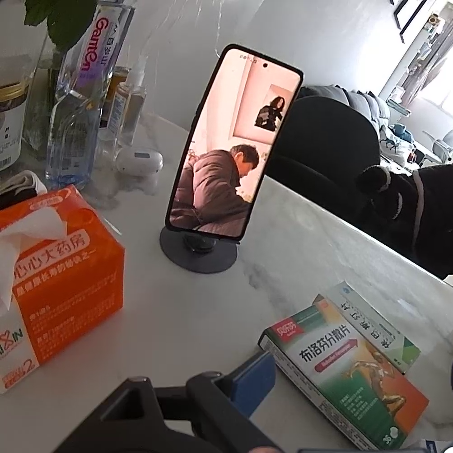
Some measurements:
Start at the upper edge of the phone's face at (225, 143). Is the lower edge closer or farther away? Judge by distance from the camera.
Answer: farther away
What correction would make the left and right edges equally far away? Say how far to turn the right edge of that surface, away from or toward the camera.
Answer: turn it toward the camera by 11°
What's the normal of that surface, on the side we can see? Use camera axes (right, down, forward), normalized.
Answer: x=0.21, y=0.36, z=-0.91
